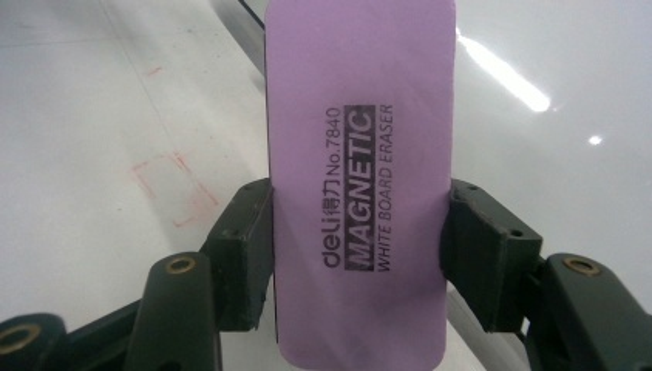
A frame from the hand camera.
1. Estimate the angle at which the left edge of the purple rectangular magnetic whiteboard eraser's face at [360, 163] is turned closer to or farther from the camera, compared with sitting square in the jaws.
3° farther from the camera.
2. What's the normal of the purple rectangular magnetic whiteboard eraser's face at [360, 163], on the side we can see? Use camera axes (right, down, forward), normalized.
(-0.06, 0.17, -0.98)
